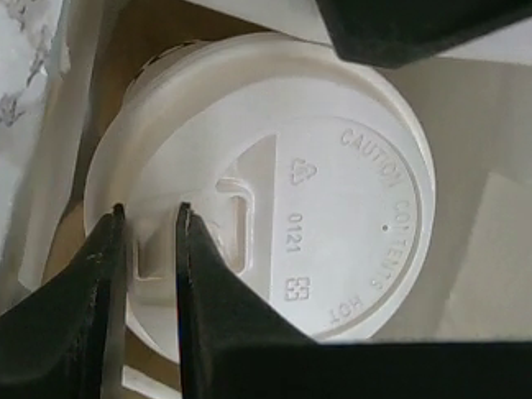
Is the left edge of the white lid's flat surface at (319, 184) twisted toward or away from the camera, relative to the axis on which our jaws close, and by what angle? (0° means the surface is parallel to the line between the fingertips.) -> 10 deg toward the camera
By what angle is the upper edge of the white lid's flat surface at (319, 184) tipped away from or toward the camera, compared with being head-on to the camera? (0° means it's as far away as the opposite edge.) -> 21 deg toward the camera
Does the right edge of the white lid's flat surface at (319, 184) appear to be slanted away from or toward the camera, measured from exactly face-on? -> away from the camera
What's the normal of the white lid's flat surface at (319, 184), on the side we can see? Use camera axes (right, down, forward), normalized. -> x=0.30, y=0.35, z=-0.89
